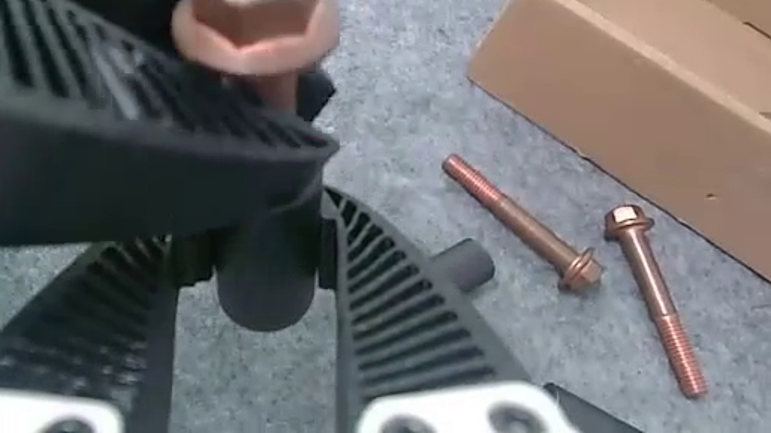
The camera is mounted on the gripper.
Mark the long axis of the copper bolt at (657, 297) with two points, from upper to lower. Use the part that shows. (619, 206) and (696, 397)
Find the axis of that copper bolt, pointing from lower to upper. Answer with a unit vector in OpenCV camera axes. [-0.19, -0.93, 0.33]
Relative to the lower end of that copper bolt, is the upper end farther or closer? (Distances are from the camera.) Farther.
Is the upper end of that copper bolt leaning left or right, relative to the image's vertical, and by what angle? 22 degrees left.
